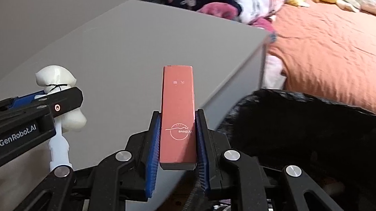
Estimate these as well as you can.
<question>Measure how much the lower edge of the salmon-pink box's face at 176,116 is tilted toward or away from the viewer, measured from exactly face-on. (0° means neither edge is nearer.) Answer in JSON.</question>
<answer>{"direction": "toward", "degrees": 27}</answer>
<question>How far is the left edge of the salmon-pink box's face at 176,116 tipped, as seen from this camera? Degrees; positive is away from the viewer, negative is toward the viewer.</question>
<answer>-1</answer>
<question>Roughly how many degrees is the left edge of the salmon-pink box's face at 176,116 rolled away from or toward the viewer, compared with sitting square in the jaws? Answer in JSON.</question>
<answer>{"direction": "toward", "degrees": 1}</answer>
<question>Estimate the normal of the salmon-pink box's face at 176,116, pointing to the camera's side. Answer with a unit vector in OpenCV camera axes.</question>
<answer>(0.06, -0.50, -0.87)</answer>
